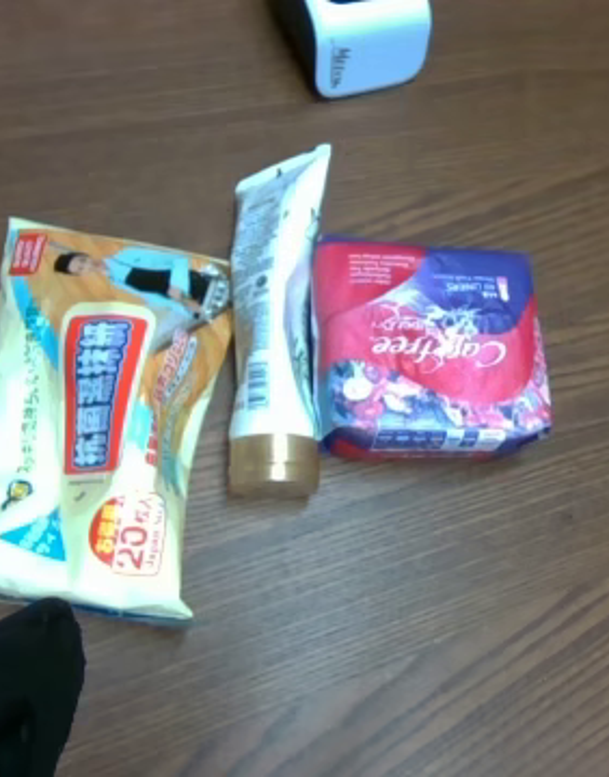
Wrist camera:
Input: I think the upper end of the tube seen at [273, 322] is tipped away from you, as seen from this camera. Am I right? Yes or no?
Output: yes
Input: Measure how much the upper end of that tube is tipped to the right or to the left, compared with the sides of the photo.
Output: 1 degree to the right
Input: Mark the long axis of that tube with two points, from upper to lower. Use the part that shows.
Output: [277, 140] and [270, 497]
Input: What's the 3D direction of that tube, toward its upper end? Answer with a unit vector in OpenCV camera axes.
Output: [0.00, -0.92, 0.38]
